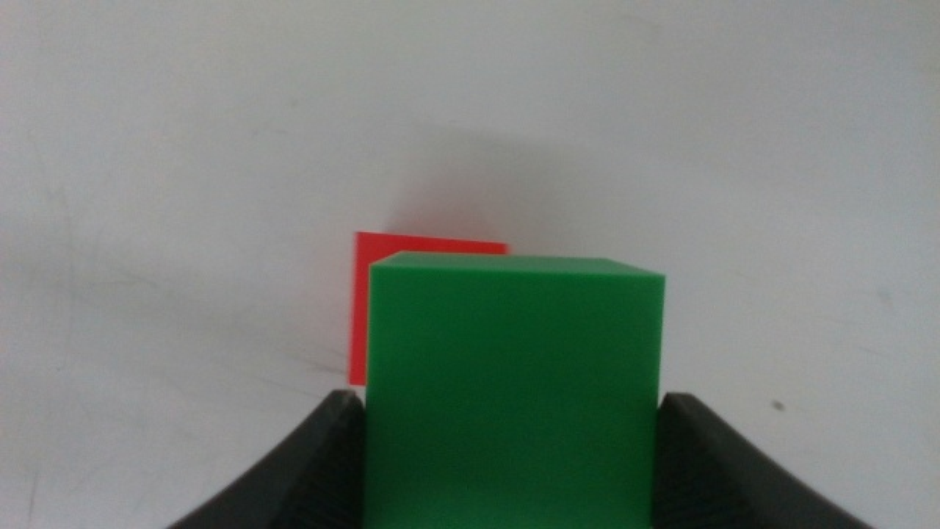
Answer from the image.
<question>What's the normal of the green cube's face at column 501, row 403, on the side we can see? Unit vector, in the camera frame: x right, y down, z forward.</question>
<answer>[0.03, 0.04, -1.00]</answer>
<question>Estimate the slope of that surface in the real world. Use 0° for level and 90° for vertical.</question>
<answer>3 degrees</answer>
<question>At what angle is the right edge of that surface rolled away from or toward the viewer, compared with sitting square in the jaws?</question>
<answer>2 degrees away</answer>
